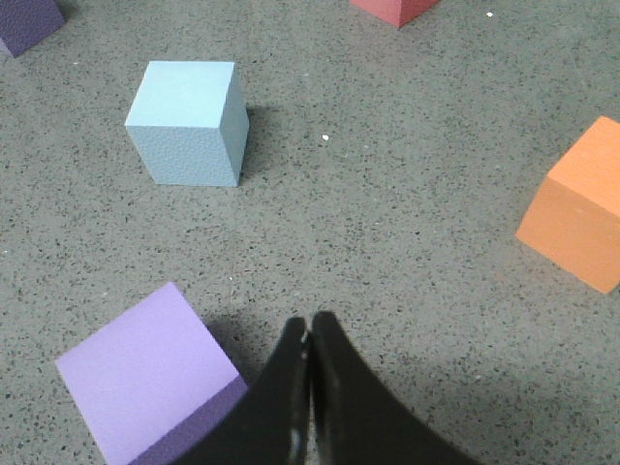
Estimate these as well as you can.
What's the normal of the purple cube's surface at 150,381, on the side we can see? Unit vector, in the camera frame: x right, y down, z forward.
(-0.06, -0.53, -0.85)
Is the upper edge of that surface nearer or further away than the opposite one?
further away
